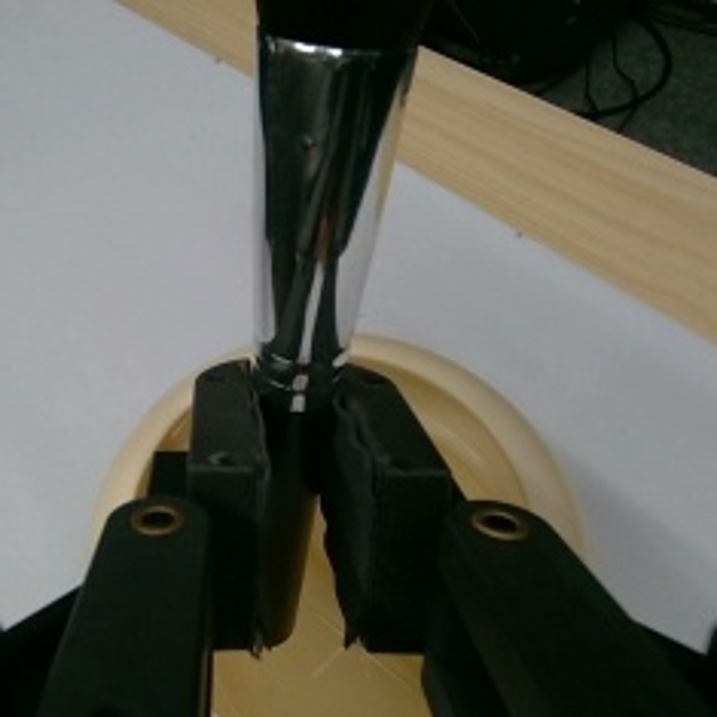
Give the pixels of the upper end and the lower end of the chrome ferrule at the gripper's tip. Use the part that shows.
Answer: x=340, y=40 and x=295, y=409
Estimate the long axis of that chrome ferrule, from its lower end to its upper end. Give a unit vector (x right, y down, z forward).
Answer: x=0.15, y=-0.77, z=-0.62
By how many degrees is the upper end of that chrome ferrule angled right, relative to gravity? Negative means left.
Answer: 11
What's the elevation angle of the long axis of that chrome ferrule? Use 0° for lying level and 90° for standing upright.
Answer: 68 degrees
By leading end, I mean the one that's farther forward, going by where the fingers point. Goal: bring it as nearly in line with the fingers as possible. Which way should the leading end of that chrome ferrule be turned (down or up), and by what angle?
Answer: turn it 67 degrees up
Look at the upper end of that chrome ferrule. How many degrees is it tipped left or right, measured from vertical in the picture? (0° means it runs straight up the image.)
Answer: 7 degrees right
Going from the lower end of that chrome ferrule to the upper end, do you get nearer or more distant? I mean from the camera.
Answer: nearer
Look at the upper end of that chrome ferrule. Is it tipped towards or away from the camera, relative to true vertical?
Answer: away
